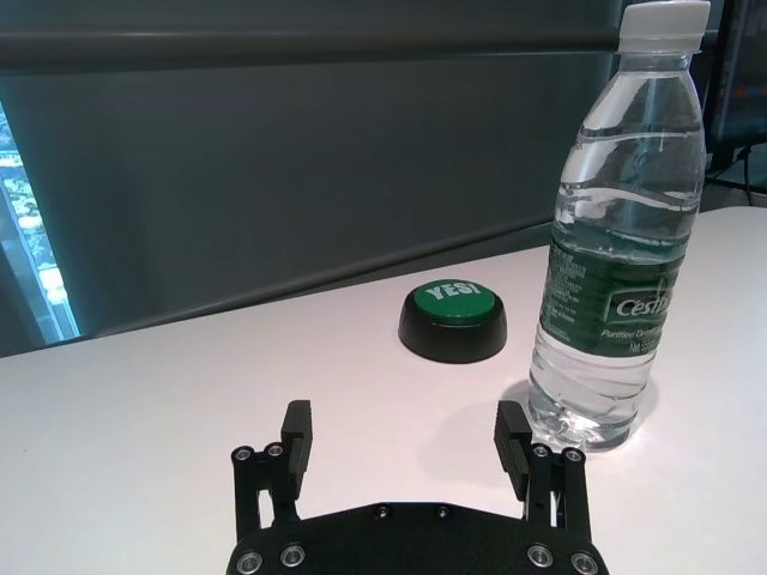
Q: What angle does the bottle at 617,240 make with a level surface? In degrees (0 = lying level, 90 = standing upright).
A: 86°
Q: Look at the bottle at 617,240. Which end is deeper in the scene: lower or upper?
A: Lower
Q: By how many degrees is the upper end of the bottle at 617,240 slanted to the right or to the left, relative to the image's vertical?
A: 12° right
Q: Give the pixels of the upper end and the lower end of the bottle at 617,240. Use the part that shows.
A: 670,0 and 571,445
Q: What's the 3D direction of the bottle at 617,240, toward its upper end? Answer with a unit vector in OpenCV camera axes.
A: (0.02, -0.92, -0.38)
